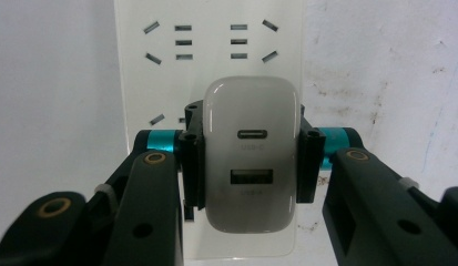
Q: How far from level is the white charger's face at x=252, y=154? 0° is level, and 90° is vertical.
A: 1 deg
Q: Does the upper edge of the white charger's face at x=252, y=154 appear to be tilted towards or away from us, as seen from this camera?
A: Towards
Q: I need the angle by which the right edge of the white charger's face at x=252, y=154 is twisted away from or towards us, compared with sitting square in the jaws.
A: 0 deg
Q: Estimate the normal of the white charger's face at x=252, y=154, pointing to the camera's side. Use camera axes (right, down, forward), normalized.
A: [0.03, 0.16, -0.99]
